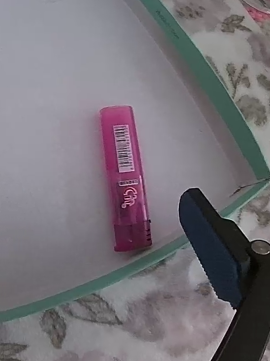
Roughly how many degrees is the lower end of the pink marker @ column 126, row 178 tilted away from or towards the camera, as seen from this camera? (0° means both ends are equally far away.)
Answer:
8° towards
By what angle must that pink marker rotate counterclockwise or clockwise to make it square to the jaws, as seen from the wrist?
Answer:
turn it 8° clockwise
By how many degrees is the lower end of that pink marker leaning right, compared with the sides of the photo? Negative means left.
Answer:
8
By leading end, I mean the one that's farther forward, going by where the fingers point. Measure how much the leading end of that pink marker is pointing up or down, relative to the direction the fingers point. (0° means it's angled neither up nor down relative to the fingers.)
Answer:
53° up
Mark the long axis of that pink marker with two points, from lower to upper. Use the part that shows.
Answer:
column 135, row 250 and column 114, row 106
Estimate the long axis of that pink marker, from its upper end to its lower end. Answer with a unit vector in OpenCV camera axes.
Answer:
[0.16, 0.98, -0.12]
